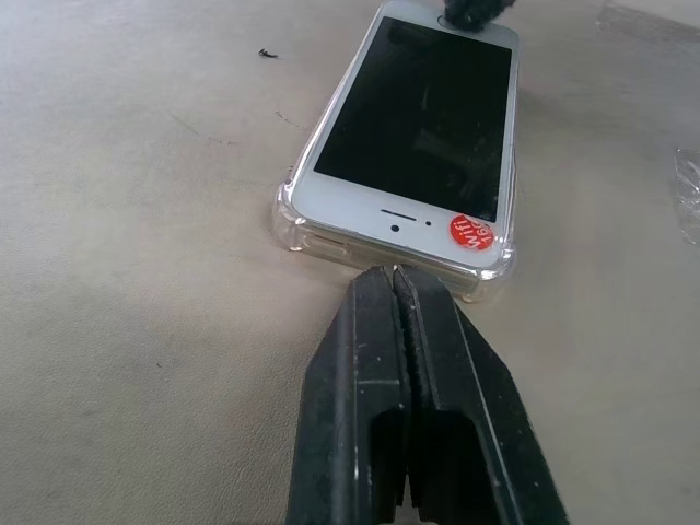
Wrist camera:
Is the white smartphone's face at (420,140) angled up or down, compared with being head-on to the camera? up
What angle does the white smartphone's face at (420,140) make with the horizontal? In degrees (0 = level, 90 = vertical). 7 degrees
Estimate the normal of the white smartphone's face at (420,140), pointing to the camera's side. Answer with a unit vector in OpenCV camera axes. x=0.12, y=-0.50, z=-0.86
